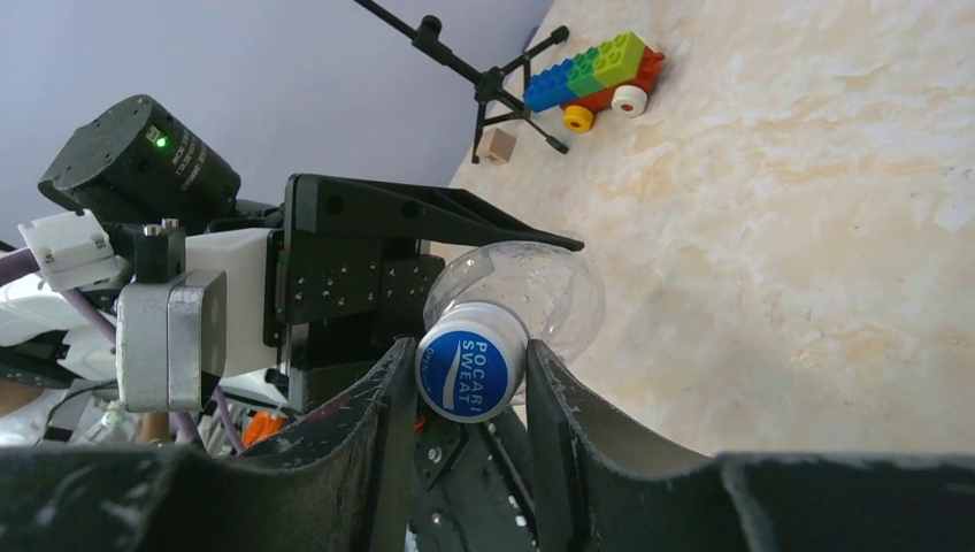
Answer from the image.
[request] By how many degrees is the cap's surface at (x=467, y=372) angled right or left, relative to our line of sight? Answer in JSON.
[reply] {"direction": "left", "degrees": 9}
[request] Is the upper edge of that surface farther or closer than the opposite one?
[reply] closer
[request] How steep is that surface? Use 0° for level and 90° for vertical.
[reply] 60 degrees
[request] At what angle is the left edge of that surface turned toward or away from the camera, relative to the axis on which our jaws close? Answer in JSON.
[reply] {"direction": "away", "degrees": 7}
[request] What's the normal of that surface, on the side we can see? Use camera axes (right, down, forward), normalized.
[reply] (-0.11, 0.19, -0.97)
